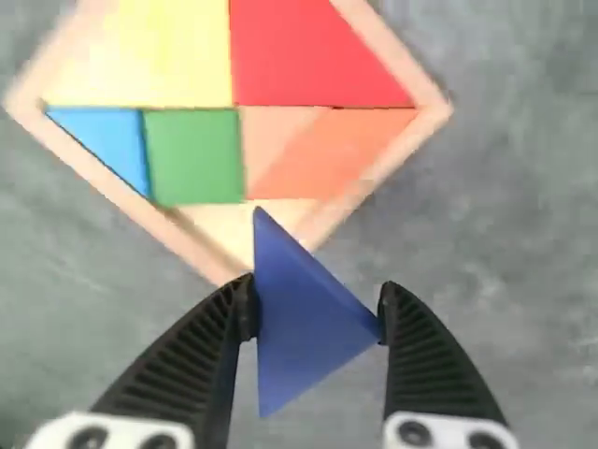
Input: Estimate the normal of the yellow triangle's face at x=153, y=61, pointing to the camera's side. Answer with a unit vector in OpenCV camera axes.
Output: x=0.02, y=0.31, z=-0.95
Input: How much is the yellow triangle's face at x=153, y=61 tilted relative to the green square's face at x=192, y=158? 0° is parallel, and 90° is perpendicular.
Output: 1°.
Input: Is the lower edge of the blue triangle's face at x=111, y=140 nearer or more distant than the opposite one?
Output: More distant.
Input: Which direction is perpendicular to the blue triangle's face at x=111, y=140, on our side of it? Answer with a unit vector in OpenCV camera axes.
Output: x=0.00, y=0.32, z=-0.95
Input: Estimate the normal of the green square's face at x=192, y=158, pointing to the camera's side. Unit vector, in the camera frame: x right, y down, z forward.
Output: x=0.03, y=0.30, z=-0.95
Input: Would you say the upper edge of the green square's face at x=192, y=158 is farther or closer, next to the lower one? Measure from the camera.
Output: Closer.
